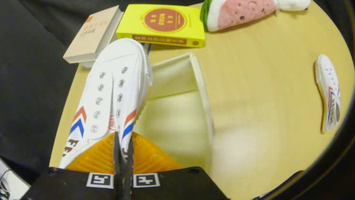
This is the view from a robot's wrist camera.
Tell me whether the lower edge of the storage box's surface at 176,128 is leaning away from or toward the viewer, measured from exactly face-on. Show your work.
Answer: Normal (right, down, forward): [-0.20, -0.39, -0.90]
Result: toward the viewer
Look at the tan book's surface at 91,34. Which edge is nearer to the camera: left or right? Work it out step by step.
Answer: Normal (right, down, forward): [-0.21, -0.34, -0.92]
Result: the right edge
